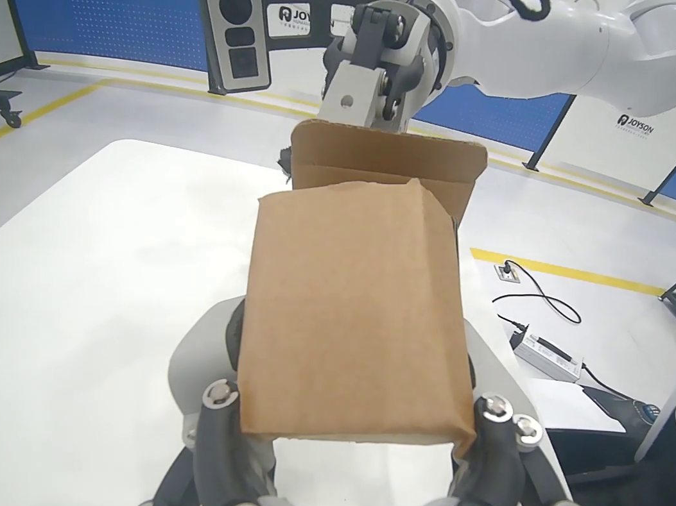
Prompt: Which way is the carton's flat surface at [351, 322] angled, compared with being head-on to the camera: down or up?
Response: up

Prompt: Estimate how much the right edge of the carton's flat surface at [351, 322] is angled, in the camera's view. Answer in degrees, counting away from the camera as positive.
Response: -4

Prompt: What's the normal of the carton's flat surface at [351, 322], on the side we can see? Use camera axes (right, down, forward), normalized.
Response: (-0.10, -0.54, -0.84)

